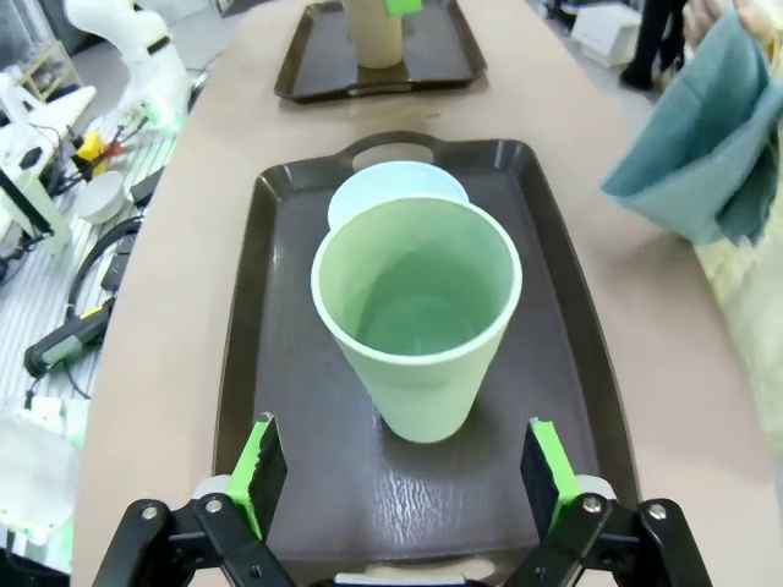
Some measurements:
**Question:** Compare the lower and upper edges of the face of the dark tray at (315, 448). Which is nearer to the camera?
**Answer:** Lower.

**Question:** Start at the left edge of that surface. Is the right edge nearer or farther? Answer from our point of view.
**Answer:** Nearer.

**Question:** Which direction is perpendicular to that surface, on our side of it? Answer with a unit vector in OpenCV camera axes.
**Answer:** (-0.09, -0.53, -0.84)

